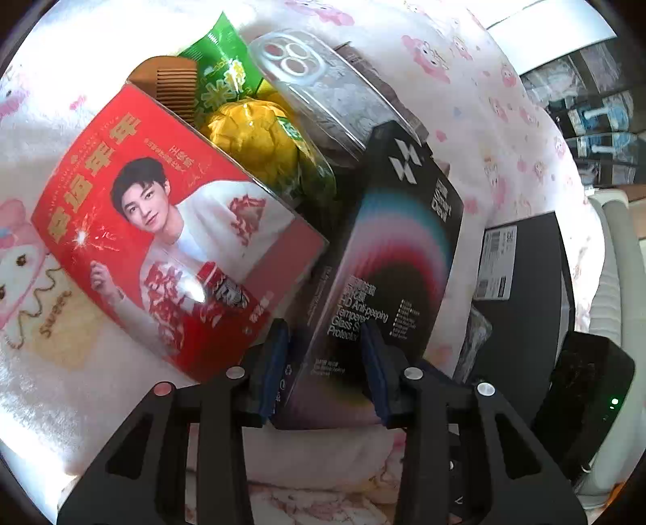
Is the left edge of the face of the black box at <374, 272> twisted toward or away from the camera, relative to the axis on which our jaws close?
toward the camera
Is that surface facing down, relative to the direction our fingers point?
no
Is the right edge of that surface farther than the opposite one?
yes
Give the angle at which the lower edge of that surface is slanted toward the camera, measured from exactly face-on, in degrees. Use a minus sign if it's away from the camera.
-7
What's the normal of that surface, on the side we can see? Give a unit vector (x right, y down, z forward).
x=0.50, y=0.06, z=-0.86
